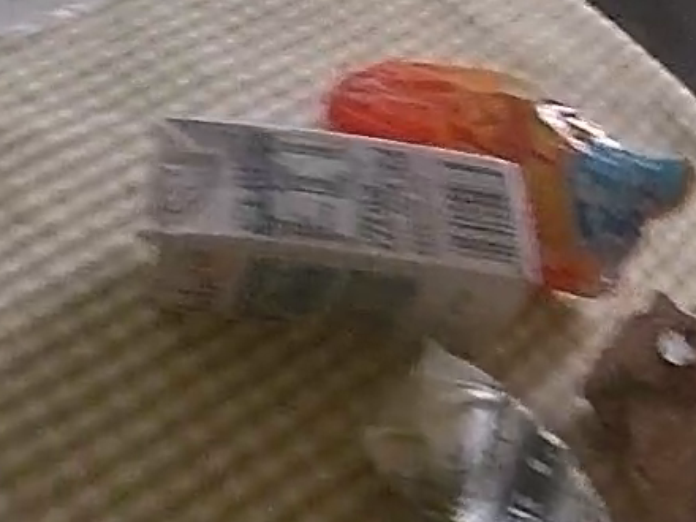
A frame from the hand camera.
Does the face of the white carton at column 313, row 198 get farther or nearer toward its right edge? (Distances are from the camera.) Farther
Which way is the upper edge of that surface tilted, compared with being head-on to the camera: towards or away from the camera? Away
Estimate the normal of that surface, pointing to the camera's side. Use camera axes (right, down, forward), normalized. x=0.23, y=-0.42, z=-0.88
